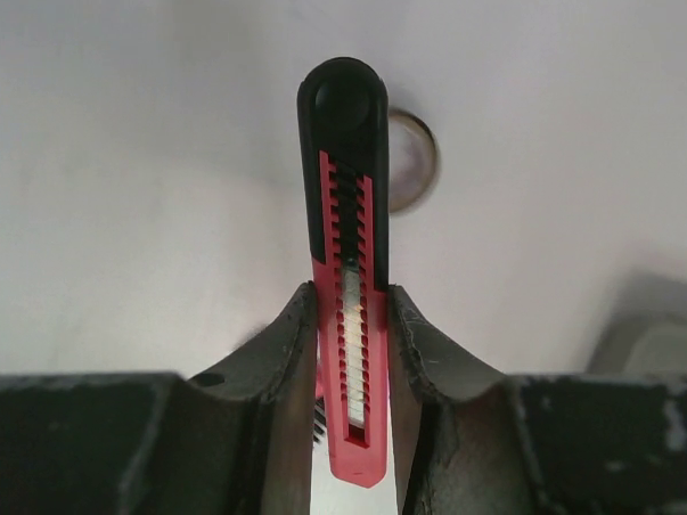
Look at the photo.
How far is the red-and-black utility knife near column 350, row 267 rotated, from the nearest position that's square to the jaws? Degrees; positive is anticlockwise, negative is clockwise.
2
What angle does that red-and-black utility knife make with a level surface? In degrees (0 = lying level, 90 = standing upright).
8°.
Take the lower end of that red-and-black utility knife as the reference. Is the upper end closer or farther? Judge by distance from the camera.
Closer.
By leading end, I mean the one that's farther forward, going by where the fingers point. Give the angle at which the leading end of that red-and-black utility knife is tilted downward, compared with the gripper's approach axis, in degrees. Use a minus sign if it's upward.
-64
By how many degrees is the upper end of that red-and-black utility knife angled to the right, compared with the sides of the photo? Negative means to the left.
-3
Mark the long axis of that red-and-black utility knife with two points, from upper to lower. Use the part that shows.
column 340, row 58 and column 362, row 486
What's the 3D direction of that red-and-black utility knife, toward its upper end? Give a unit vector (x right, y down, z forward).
[-0.05, -0.89, -0.44]
